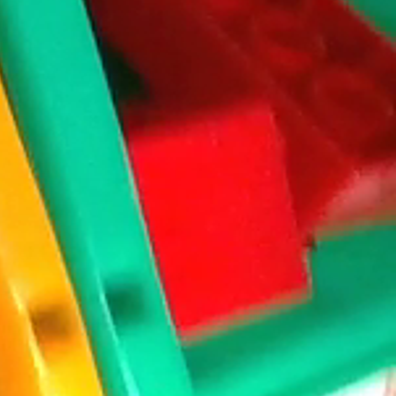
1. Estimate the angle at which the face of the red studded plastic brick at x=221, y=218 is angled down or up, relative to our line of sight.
down by 5 degrees
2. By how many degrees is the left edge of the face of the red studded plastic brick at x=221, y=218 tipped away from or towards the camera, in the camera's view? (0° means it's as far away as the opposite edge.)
towards by 46 degrees
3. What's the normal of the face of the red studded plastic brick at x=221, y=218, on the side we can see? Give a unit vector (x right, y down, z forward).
x=0.70, y=0.04, z=-0.71
